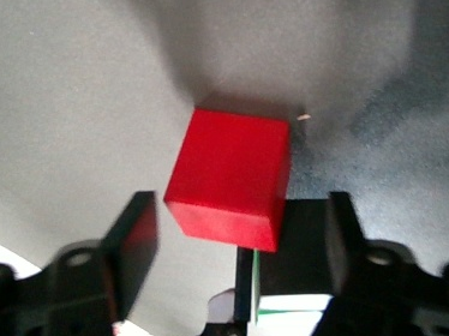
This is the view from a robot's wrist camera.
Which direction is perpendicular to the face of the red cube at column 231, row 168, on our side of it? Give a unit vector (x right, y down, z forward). x=-0.09, y=-0.47, z=-0.88
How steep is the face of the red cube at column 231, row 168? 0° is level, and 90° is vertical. 87 degrees.
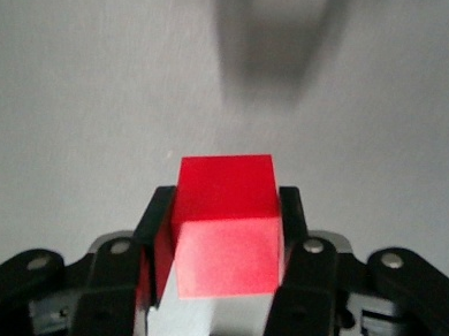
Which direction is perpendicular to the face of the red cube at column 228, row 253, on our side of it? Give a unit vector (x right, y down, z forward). x=-0.01, y=0.55, z=-0.83
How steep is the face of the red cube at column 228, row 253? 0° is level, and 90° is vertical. 15 degrees.
